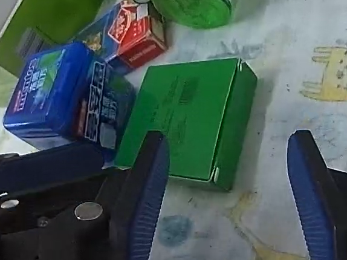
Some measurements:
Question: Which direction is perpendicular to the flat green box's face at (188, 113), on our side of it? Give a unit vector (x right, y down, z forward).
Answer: x=-0.60, y=-0.37, z=-0.70

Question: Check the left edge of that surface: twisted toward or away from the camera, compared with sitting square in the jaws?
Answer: Away.

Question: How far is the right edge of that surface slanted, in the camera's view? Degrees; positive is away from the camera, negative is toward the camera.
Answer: -39

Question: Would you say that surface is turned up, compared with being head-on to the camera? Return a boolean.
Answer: True

